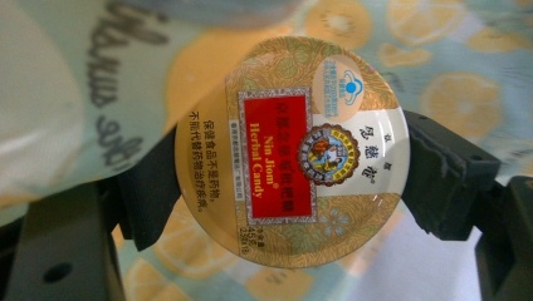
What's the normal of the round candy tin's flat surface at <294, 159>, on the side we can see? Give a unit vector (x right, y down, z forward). x=-0.05, y=0.06, z=-1.00
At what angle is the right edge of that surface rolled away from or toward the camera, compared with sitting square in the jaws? toward the camera by 3 degrees
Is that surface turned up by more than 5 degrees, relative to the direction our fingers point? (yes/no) yes
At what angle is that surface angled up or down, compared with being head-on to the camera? down by 5 degrees
